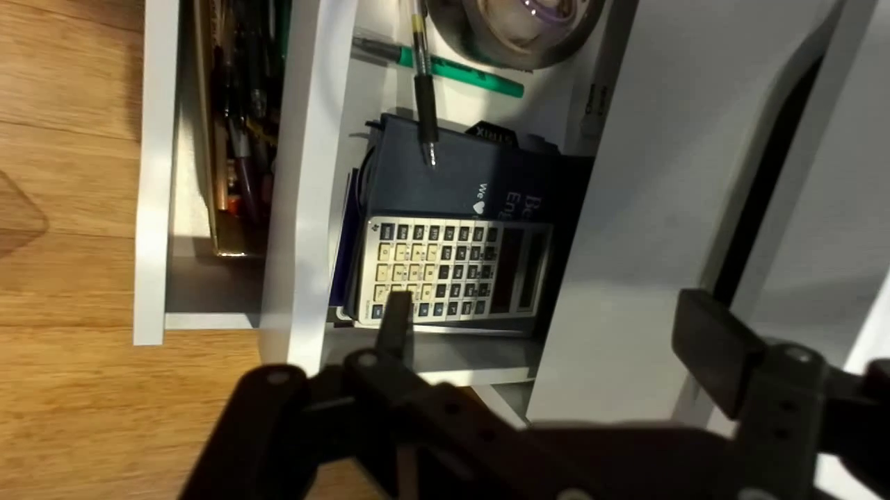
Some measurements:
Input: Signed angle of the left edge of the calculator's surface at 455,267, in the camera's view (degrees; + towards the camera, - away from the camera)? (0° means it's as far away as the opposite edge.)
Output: 28
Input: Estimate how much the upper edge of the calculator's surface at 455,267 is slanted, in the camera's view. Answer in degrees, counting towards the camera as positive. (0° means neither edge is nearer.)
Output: 22
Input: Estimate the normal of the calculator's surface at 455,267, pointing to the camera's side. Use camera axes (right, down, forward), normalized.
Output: [0.42, 0.30, -0.86]
